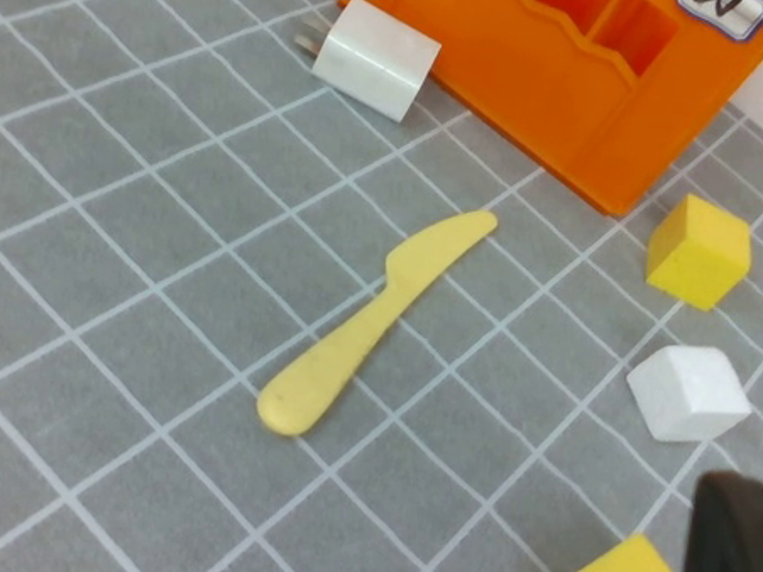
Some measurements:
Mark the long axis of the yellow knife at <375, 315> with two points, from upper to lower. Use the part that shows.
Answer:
<478, 200> and <271, 430>
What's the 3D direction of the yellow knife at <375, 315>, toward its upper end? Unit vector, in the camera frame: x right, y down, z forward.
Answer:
[0.45, -0.49, 0.74]
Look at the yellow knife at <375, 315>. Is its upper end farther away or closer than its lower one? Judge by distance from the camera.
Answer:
Farther away.
